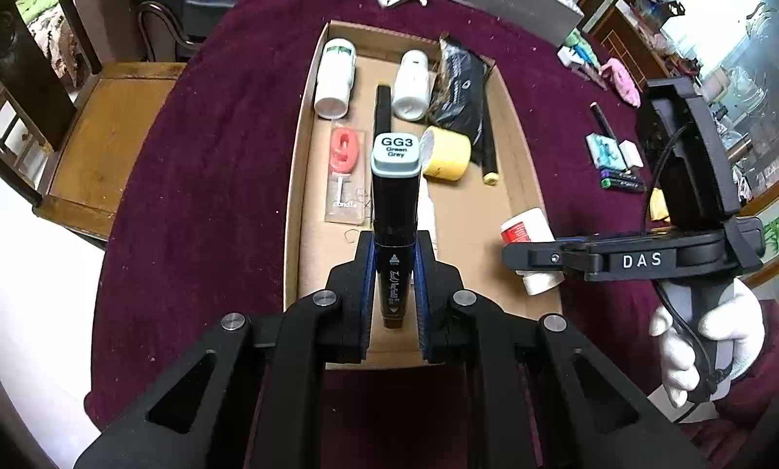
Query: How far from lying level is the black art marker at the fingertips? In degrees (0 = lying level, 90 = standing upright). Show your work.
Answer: Ends: upper [398, 133]; lower [393, 328]
Axis, lower to upper (right, down, forward): [0.00, -0.66, -0.75]
Up: [0.30, -0.28, -0.91]
Result: 60 deg.
